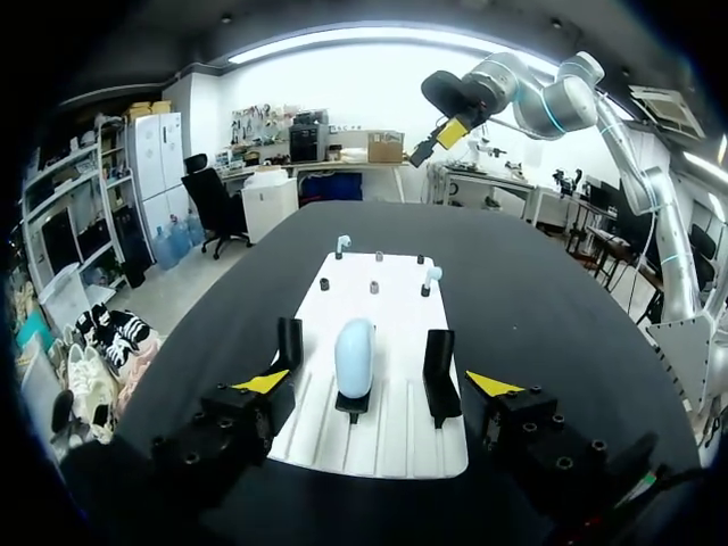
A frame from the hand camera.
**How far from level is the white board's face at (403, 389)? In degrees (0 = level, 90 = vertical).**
1°

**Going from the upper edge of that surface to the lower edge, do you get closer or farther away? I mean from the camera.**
closer

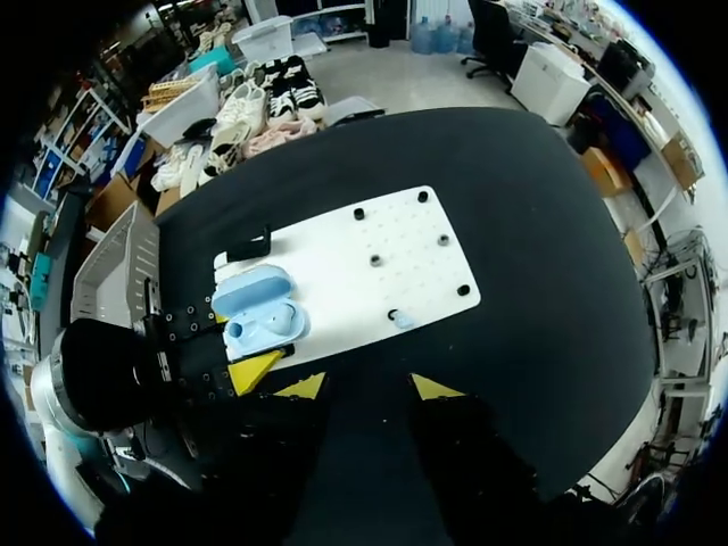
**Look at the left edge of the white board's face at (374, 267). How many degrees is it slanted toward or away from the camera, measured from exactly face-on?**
away by 1°

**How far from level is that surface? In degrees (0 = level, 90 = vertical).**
0°

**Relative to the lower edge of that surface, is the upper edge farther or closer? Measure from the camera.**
farther

